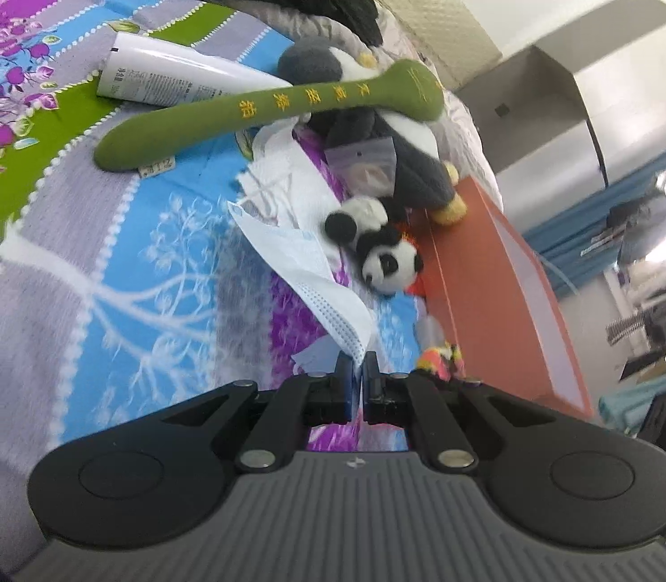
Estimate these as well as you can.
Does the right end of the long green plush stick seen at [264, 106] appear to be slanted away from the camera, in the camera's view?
yep
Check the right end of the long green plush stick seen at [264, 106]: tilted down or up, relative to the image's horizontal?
up
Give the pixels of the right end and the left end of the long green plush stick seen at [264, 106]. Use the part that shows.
[442, 87] and [94, 160]
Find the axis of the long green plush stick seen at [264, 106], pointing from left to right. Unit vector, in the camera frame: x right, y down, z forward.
[0.68, -0.49, 0.54]
